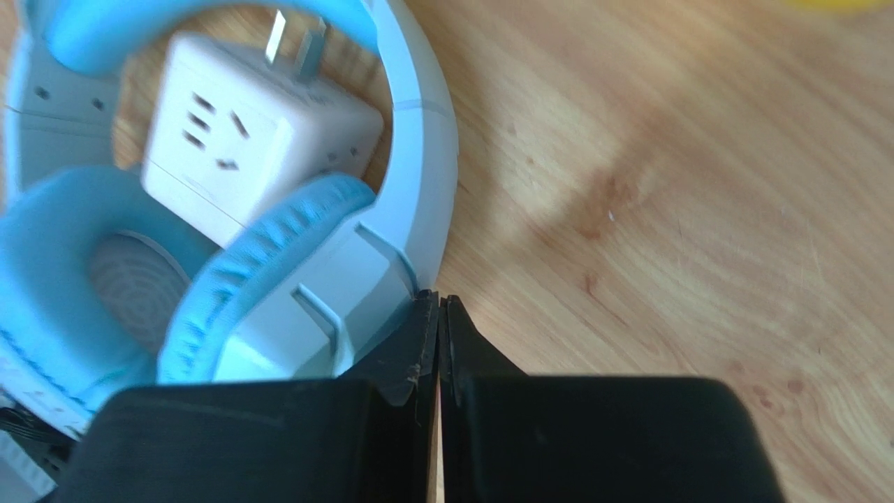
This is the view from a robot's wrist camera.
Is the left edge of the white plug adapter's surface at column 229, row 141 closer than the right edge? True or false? False
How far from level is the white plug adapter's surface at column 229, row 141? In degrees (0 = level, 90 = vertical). 4°
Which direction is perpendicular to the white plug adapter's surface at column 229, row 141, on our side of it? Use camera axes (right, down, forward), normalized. (-0.26, 0.23, -0.94)
